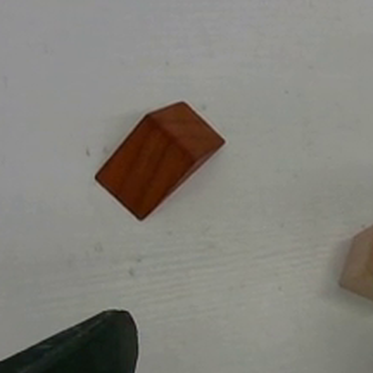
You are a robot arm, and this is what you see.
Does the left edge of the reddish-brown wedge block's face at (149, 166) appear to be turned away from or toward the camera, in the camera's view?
away from the camera
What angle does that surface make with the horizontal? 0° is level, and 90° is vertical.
44°
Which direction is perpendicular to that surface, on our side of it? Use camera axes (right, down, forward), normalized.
x=-0.38, y=0.21, z=-0.90
